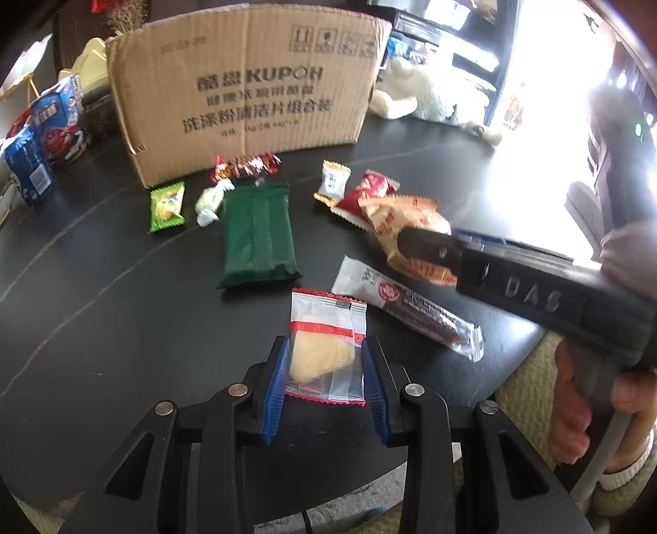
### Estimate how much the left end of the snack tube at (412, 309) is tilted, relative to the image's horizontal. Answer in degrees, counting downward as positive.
-30

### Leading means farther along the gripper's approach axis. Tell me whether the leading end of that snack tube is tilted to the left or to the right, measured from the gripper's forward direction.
To the left.

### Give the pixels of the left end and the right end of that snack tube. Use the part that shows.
(338, 267) and (484, 352)

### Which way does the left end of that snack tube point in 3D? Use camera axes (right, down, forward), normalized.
[-0.86, -0.48, 0.18]

